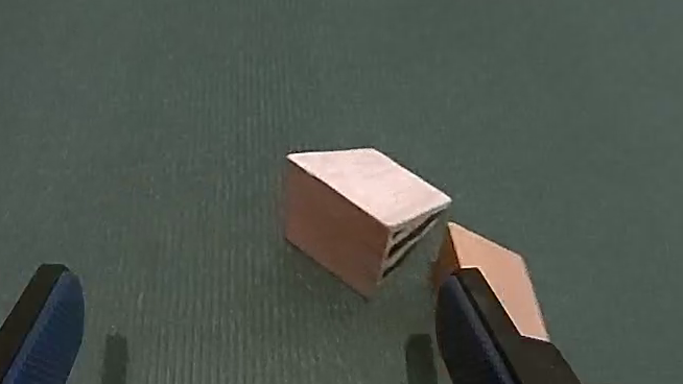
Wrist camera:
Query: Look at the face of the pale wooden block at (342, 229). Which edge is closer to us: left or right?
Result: right
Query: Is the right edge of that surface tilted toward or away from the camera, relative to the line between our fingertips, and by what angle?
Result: toward by 41°
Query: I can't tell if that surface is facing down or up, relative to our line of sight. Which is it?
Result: down
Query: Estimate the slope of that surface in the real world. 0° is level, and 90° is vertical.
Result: 89°
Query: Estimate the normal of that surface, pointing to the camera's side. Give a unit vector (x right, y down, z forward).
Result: x=-0.59, y=0.64, z=-0.50
